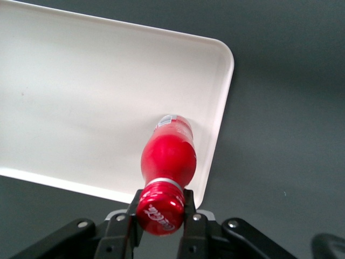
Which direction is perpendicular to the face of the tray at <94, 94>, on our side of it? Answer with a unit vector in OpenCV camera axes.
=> x=-0.06, y=0.16, z=-0.98
